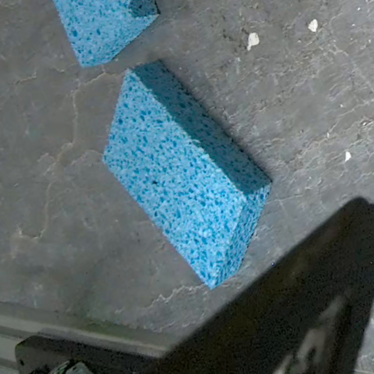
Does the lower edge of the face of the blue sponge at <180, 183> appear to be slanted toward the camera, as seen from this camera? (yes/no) No.
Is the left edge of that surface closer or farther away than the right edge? Farther away.
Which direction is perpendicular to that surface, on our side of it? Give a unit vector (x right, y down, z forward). [-0.83, 0.36, -0.43]
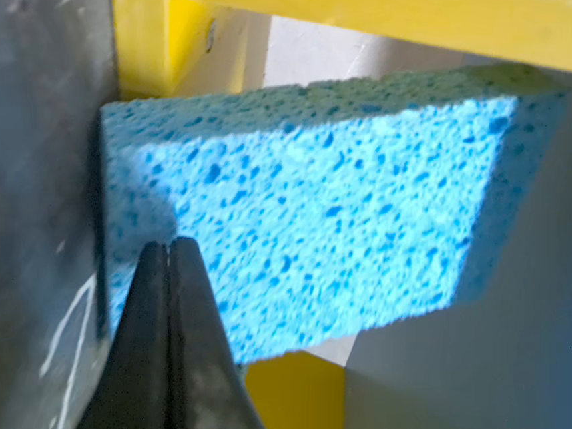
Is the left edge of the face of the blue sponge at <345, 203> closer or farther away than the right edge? Closer.
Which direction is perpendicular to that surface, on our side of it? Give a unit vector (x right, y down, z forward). [0.43, 0.64, -0.64]
